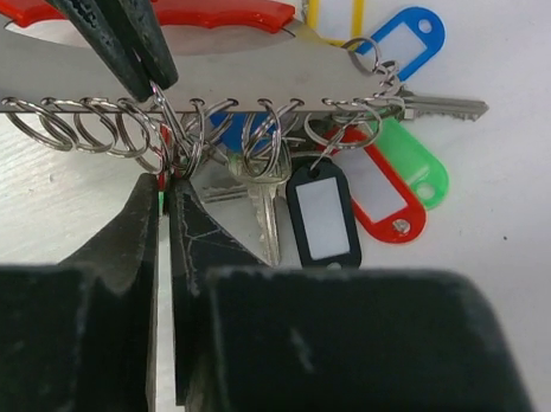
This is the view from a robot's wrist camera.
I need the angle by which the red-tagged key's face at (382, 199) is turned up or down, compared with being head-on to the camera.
3° up
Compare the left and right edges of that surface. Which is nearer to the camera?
left
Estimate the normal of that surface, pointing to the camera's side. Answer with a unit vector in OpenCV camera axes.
(0.08, -0.03, -1.00)
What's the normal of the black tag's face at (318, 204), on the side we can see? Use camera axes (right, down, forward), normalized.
(0.18, 0.20, -0.96)
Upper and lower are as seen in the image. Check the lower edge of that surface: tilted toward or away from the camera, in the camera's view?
away
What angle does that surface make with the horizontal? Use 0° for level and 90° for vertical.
14°
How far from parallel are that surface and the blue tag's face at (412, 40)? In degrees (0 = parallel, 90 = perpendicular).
14°
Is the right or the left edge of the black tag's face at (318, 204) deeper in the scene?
right
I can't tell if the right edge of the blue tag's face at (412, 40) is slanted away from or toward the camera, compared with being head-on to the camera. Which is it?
away
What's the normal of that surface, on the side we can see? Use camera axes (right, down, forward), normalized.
(0.10, -0.02, -0.99)
